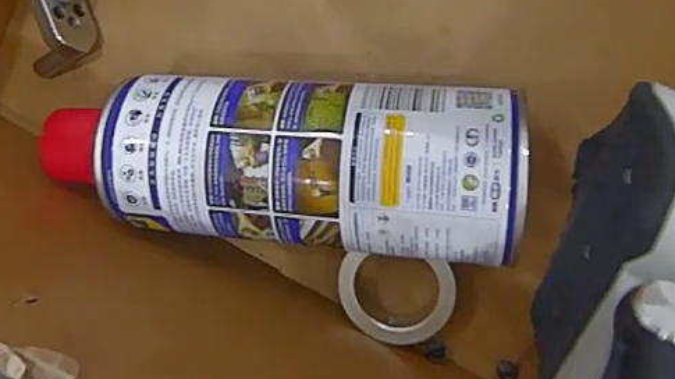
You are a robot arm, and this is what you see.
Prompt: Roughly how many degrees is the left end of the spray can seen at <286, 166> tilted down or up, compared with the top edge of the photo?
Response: up by 5°

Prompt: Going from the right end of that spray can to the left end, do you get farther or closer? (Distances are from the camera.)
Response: farther

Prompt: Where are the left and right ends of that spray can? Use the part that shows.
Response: <40, 144> and <527, 188>

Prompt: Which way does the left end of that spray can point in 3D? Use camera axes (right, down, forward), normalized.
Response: [-0.98, -0.09, 0.19]

